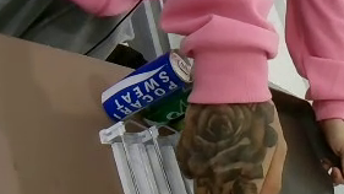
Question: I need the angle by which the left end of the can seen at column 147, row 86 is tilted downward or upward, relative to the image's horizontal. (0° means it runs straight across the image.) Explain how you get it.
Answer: Ends: left column 105, row 110; right column 190, row 63
Result: downward by 29 degrees

